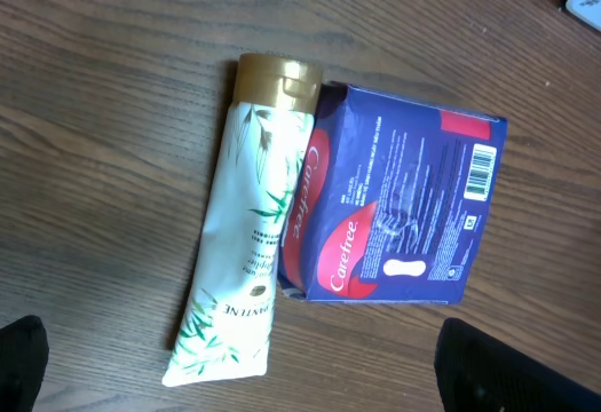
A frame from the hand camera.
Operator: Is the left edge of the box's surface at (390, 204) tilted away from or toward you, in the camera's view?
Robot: Toward.
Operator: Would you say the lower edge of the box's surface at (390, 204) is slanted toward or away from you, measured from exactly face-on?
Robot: Away.
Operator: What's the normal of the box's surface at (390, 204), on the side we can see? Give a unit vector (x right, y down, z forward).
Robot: (0.38, 0.20, -0.90)
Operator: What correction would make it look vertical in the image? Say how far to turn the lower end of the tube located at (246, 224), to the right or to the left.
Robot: Turn it 11° right.
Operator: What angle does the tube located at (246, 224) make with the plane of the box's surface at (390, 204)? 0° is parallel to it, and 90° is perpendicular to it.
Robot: 6°.
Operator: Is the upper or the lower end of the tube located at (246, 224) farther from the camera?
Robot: Lower.
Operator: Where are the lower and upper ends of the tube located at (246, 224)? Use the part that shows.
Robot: (212, 397) and (279, 57)
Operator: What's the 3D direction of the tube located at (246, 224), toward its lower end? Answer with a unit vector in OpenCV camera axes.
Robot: (-0.22, 0.95, 0.23)
